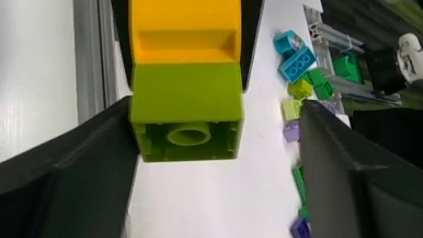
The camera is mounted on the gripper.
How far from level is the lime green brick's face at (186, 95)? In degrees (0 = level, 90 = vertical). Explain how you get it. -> Normal (right, down, forward): x=0.02, y=-0.39, z=-0.92
Up: x=0.72, y=-0.24, z=-0.65
Result: 45°.
